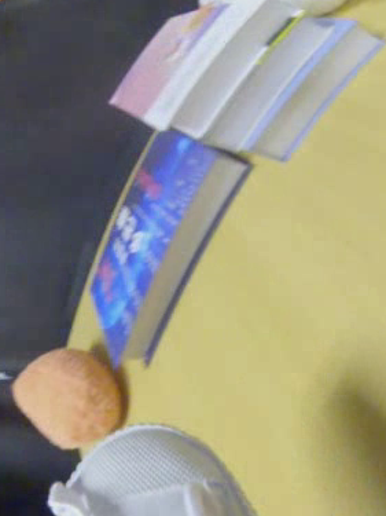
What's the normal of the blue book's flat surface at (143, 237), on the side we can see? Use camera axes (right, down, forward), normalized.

(-0.86, -0.18, -0.48)

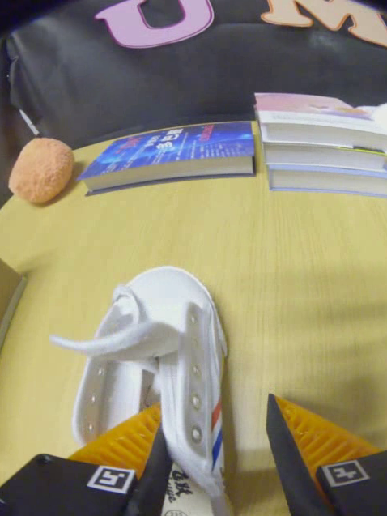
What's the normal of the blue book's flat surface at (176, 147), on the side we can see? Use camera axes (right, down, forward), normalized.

(-0.21, -0.61, -0.77)

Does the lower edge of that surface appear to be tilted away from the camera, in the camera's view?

no

